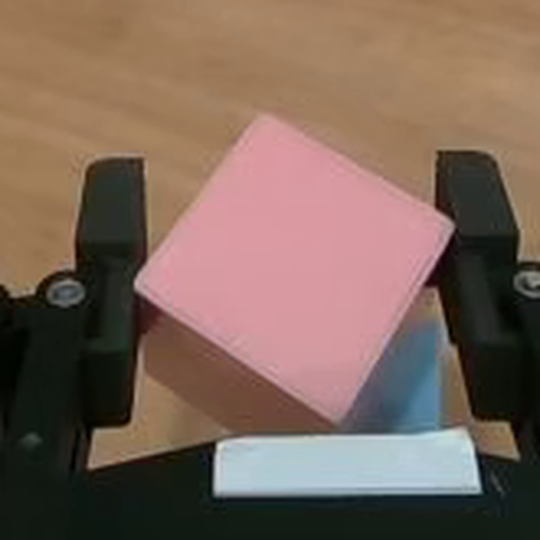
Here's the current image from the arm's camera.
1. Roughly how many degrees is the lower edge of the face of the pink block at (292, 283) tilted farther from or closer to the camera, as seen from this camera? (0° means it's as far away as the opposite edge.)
Closer to the camera by 22°
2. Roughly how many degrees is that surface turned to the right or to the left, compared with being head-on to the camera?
To the right by 3°
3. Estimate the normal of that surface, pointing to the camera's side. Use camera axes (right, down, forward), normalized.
x=0.04, y=-0.39, z=-0.92
